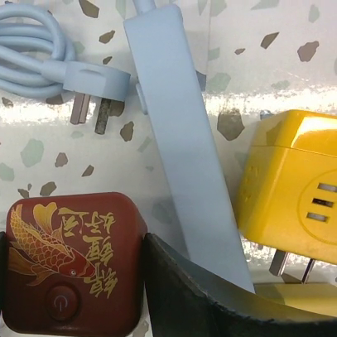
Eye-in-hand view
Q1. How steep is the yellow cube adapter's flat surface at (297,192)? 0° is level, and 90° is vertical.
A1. 1 degree

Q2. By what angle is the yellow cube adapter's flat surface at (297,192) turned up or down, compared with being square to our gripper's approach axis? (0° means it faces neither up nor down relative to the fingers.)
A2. 40 degrees up

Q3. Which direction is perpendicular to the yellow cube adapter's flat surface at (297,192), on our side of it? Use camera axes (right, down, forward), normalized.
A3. [-0.05, 0.06, -1.00]

